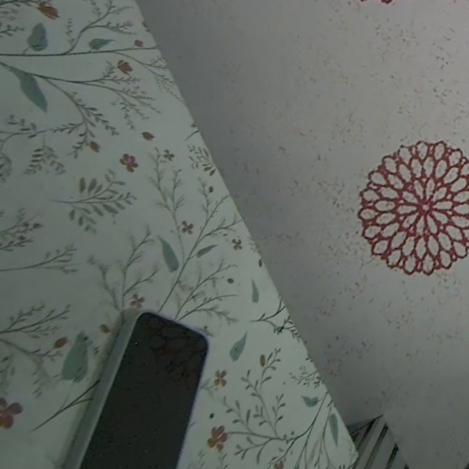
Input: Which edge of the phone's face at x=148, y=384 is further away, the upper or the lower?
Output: upper
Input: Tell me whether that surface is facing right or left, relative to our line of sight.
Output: right
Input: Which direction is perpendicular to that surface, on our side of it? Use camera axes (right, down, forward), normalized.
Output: [0.72, -0.36, -0.59]
